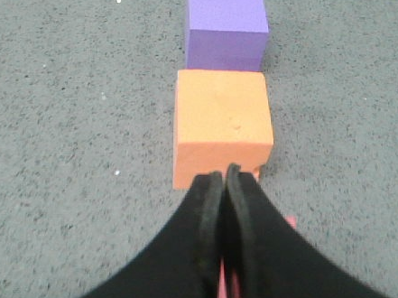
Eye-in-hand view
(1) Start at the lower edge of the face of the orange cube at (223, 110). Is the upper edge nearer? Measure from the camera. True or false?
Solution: False
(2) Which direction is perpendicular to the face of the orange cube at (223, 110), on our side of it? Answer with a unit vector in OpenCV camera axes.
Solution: x=0.06, y=-0.53, z=-0.84
